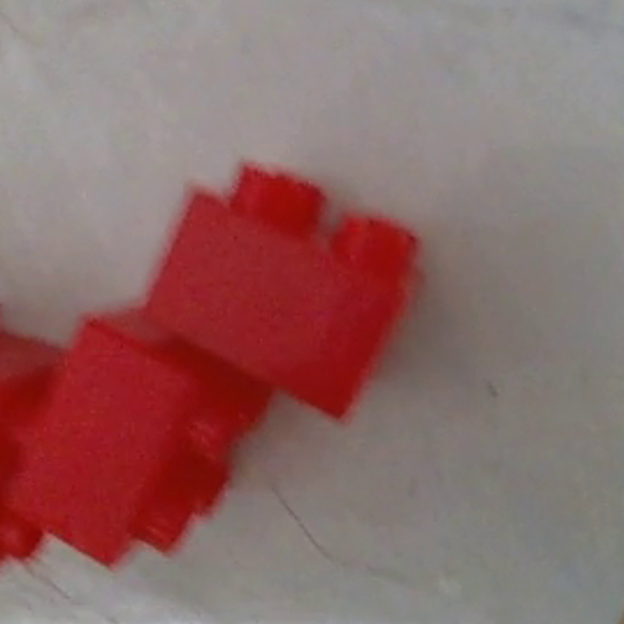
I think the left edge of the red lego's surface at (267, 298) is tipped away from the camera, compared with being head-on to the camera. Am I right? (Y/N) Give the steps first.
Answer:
Normal (right, down, forward): [-0.21, 0.08, -0.97]
Result: Y
